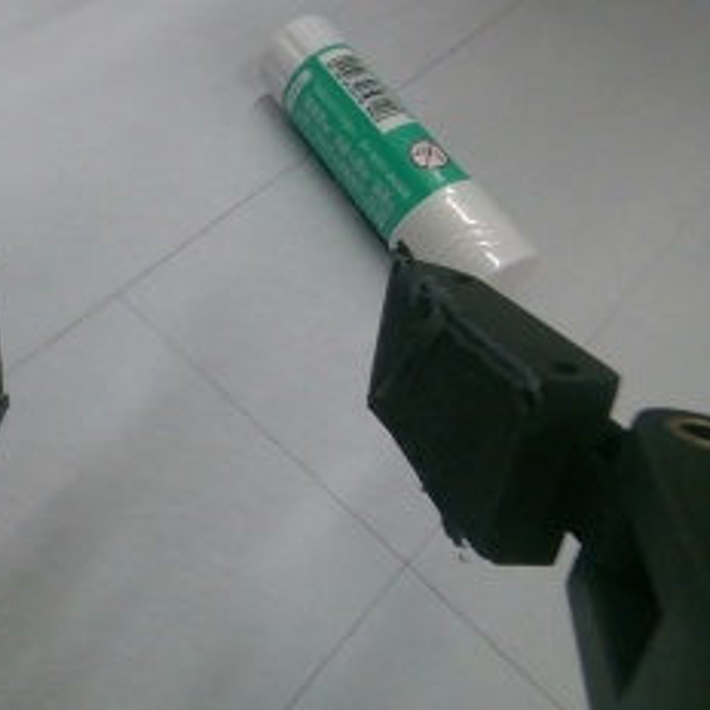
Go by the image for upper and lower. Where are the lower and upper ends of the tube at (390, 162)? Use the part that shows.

(508, 287) and (272, 39)

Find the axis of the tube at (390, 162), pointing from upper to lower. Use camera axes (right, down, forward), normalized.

x=0.57, y=0.77, z=-0.27

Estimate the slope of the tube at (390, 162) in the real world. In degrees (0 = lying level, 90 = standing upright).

1°

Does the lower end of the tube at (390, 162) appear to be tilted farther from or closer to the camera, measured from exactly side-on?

closer

